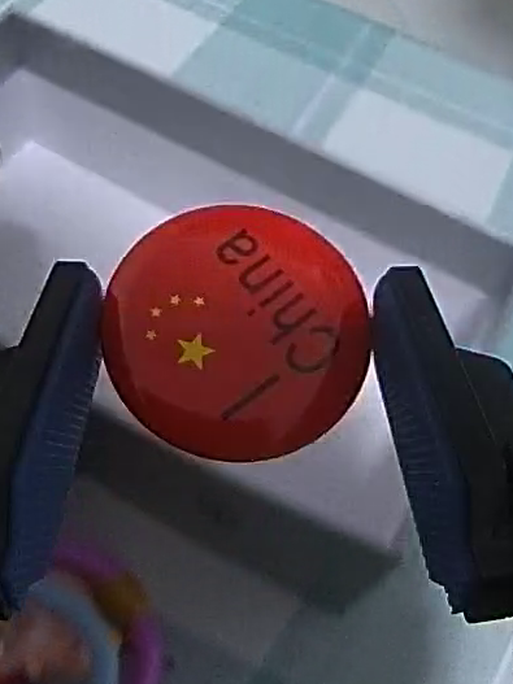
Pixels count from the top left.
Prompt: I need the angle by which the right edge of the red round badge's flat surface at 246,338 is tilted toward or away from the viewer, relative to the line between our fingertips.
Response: Away by 4 degrees

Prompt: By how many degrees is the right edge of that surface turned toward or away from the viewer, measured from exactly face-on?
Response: Away by 5 degrees

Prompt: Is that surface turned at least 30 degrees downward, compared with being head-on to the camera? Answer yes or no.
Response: No

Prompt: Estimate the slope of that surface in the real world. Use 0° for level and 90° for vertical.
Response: 14 degrees

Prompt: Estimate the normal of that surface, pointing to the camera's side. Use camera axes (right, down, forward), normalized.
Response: [0.09, -0.24, -0.97]

